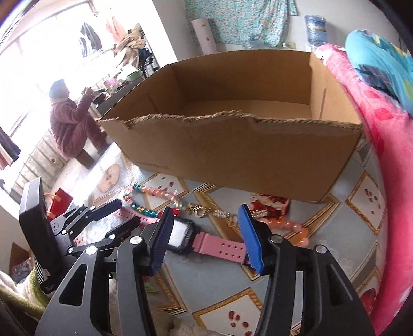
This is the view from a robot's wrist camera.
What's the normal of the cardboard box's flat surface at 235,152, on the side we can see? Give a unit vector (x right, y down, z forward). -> (-0.36, 0.80, -0.48)
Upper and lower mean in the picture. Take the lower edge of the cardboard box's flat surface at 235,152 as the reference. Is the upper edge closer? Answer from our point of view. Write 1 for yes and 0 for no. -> 1
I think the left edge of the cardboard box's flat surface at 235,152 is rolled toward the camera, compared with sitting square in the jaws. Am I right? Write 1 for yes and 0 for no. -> 0
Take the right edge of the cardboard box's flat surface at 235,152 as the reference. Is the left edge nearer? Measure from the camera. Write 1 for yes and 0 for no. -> 0
